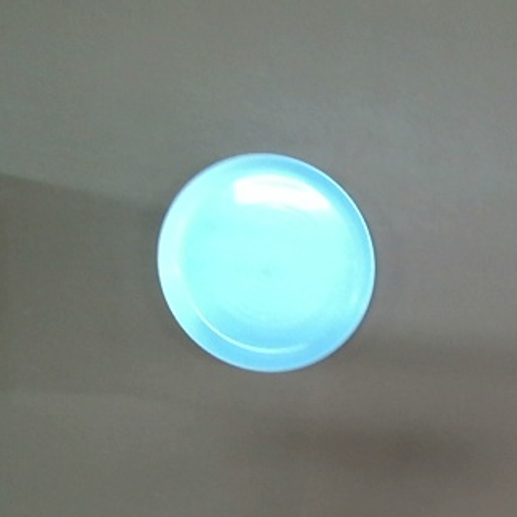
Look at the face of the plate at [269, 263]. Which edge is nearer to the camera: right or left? the right edge
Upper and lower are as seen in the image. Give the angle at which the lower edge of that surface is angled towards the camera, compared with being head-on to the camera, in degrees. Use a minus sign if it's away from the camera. -3
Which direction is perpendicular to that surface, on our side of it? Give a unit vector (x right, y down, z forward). (-0.18, 0.05, -0.98)
